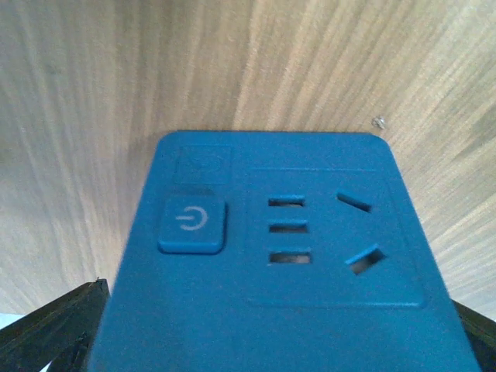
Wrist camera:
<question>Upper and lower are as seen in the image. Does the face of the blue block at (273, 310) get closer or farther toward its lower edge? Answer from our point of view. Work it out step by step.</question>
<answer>Normal (right, down, forward): [0.02, -0.62, -0.79]
Result: closer</answer>
